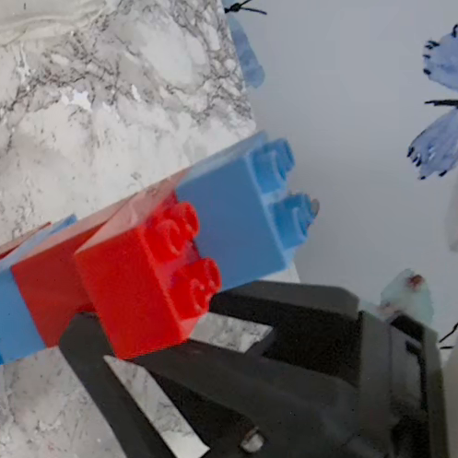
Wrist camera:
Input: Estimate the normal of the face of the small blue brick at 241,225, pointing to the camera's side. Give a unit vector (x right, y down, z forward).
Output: [-0.06, 0.26, -0.96]
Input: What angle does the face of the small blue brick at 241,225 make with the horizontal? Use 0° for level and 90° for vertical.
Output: 79°.
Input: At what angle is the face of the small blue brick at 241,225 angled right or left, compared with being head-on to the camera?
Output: 3° left.
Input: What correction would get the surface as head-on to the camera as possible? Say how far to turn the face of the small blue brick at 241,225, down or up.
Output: Turn it 15° up.
